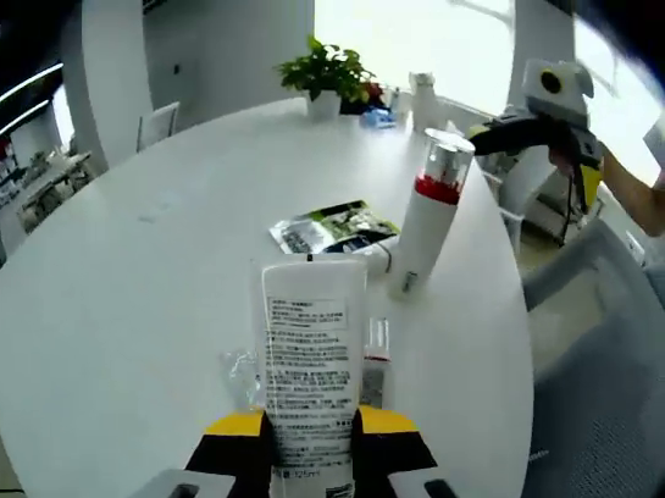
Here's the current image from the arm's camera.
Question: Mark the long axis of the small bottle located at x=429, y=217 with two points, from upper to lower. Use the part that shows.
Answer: x=453, y=133 and x=397, y=299

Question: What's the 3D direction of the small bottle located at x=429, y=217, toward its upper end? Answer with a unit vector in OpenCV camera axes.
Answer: x=0.12, y=-0.80, z=-0.59

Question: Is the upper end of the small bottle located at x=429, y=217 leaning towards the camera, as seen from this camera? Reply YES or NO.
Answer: YES

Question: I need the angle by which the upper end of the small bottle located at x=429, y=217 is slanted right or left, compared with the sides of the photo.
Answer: Right by 19 degrees

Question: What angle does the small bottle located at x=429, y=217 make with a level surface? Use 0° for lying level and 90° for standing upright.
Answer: 86 degrees

